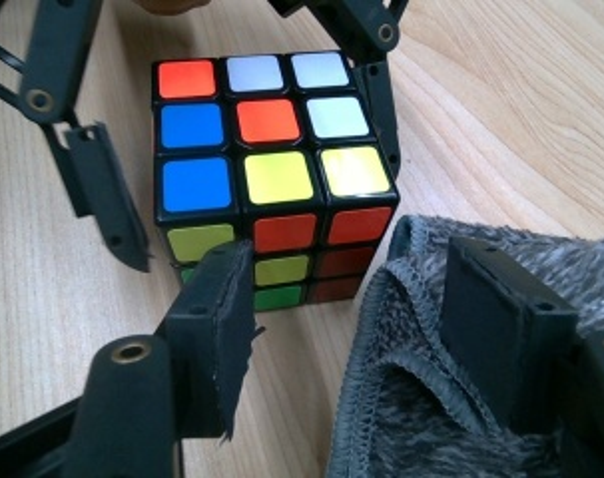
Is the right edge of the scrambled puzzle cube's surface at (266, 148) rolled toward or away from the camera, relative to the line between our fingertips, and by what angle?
away from the camera by 4°

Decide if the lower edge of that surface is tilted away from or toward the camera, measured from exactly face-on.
toward the camera

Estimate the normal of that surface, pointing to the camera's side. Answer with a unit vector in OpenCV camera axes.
(0.06, -0.50, -0.86)

